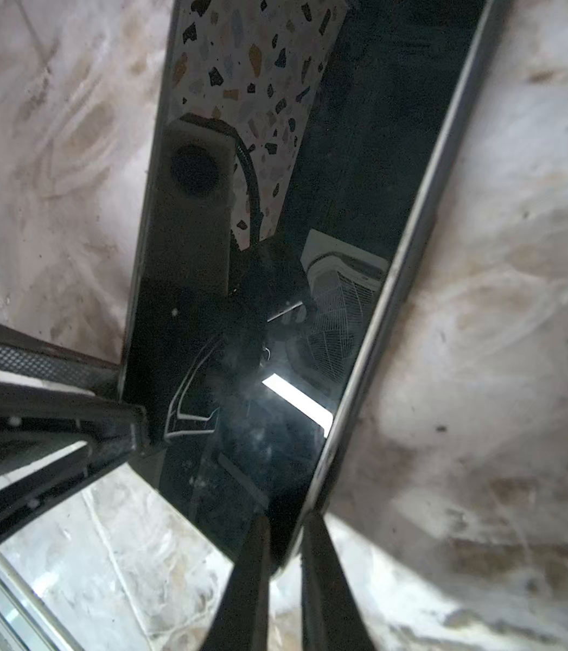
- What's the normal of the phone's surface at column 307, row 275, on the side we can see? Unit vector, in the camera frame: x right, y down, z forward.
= [-0.42, 0.12, -0.90]
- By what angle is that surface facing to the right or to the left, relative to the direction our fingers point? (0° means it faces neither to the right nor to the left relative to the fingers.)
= 27° to the left
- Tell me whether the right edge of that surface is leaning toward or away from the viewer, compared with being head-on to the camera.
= toward the viewer
